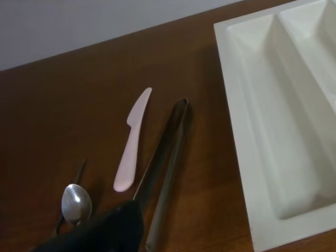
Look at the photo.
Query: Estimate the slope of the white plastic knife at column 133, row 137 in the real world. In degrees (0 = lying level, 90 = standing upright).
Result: 1 deg
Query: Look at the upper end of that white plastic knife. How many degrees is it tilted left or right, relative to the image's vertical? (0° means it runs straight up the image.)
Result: 11 deg right
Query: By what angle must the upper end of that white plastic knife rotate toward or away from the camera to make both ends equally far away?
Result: turn it 45 deg toward the camera
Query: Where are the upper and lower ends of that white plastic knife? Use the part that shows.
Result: column 143, row 86 and column 122, row 191
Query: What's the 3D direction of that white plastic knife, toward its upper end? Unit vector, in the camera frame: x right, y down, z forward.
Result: (0.04, -0.68, 0.73)
